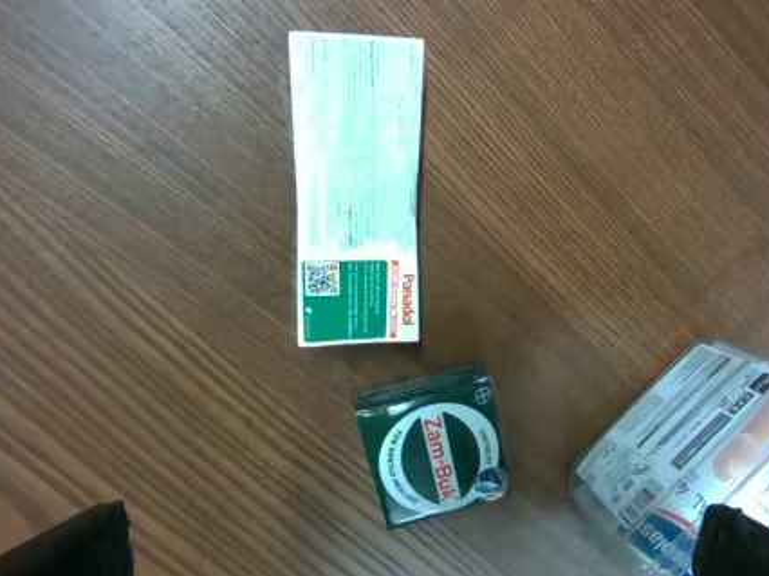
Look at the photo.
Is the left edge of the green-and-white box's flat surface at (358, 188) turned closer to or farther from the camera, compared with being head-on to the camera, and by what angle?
Closer to the camera by 6 deg.
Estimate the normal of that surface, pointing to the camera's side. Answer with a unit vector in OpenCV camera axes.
x=0.14, y=0.17, z=-0.98
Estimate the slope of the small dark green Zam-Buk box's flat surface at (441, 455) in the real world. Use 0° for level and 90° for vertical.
2 deg.
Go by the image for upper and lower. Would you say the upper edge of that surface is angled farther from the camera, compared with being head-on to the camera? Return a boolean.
False
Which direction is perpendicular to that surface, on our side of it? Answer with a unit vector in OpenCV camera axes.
x=0.09, y=0.19, z=-0.98
